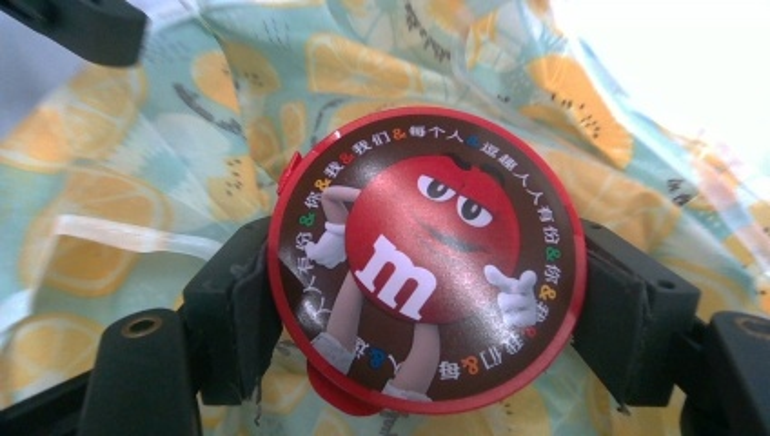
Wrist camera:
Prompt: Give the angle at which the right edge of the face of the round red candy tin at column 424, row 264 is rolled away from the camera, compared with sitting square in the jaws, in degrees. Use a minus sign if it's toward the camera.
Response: 0

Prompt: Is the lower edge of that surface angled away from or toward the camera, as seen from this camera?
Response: toward the camera

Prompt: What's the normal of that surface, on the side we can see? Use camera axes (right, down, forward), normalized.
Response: (0.01, -0.27, -0.96)

